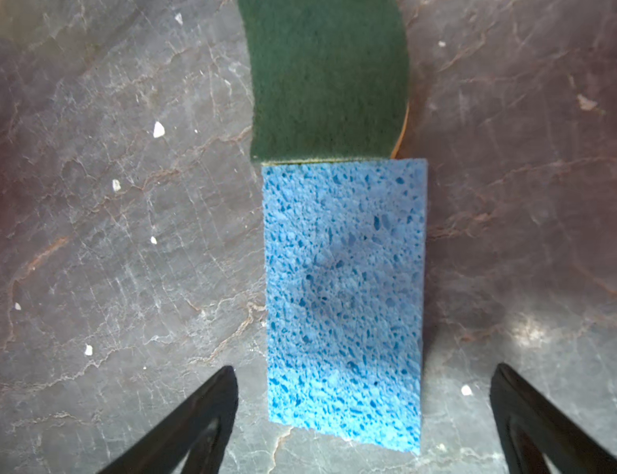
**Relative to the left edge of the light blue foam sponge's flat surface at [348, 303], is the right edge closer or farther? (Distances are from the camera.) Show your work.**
Normal (right, down, forward): (-0.43, 0.09, -0.90)
Result: closer

